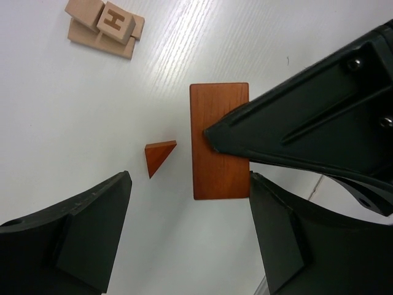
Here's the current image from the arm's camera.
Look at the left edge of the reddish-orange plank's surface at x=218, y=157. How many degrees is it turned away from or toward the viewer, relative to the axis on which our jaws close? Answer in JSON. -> {"direction": "away", "degrees": 2}
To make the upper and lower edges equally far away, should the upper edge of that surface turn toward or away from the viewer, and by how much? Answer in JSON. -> {"turn": "away", "degrees": 9}
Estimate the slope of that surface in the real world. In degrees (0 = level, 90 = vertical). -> 11°
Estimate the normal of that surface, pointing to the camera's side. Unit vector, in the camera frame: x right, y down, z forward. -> x=-0.04, y=0.11, z=-0.99
